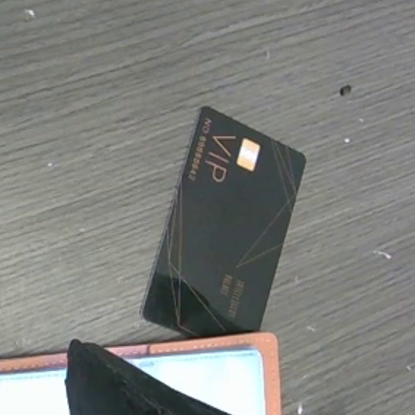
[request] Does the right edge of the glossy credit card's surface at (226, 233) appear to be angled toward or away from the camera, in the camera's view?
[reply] away
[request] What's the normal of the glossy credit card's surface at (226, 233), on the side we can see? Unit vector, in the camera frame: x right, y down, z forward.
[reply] (0.65, -0.08, -0.76)
